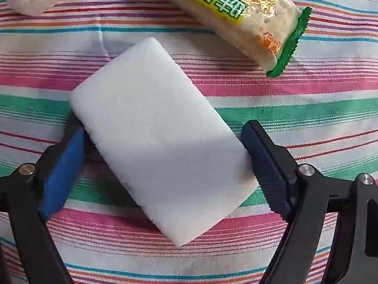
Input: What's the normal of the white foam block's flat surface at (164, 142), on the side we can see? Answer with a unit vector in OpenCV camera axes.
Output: x=0.09, y=0.00, z=-1.00
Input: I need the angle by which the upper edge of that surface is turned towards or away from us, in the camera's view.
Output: 0 deg
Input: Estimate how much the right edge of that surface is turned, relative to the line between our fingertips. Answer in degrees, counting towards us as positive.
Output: 1
